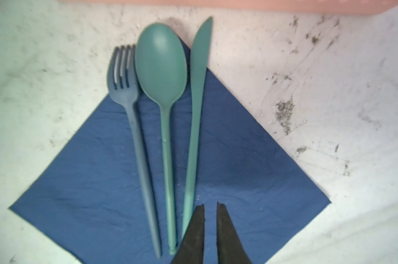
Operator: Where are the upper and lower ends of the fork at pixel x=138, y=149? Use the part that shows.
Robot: x=116, y=44 and x=160, y=256
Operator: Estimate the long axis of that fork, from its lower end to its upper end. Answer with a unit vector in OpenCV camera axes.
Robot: [-0.15, -0.97, -0.18]
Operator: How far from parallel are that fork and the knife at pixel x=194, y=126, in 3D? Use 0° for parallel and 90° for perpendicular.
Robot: 14 deg
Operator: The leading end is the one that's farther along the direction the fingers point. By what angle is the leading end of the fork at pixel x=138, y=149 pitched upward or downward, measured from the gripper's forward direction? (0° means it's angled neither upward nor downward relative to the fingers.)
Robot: 72 deg up
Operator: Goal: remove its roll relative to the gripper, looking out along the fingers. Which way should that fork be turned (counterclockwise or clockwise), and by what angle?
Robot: Turn it 8 deg CW
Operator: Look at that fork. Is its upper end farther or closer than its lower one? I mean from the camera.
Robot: Closer
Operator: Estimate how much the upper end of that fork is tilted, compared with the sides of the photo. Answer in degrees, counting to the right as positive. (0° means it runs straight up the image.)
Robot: -12
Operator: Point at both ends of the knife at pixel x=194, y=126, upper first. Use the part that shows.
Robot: x=203, y=15 and x=186, y=238
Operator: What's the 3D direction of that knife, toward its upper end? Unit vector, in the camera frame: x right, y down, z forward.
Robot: [0.08, -0.99, -0.10]
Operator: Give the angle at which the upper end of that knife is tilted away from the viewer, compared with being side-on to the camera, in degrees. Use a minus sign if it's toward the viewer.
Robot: -6
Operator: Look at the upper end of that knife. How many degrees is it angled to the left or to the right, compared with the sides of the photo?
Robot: 4 deg right
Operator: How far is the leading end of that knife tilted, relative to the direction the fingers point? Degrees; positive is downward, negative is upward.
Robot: -68
